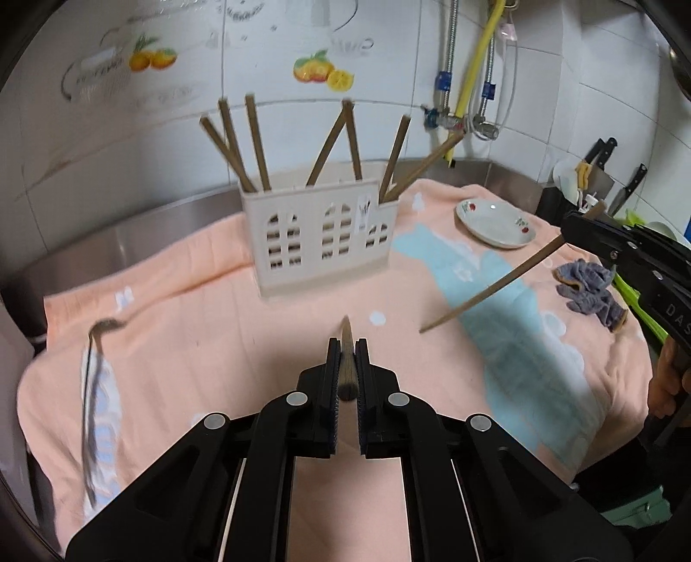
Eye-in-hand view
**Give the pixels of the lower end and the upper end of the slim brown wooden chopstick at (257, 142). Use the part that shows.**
(267, 191) and (249, 94)

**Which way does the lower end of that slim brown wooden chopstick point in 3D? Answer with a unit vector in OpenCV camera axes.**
x=-0.04, y=0.50, z=0.87

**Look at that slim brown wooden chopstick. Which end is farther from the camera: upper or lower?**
Lower.

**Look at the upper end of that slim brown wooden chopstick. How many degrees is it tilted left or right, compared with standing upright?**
7 degrees left.

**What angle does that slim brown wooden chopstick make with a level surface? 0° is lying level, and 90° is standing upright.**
71 degrees.

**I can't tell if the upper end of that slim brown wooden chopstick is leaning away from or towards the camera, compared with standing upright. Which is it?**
Towards.

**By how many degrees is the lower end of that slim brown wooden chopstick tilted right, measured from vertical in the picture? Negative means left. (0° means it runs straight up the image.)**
11

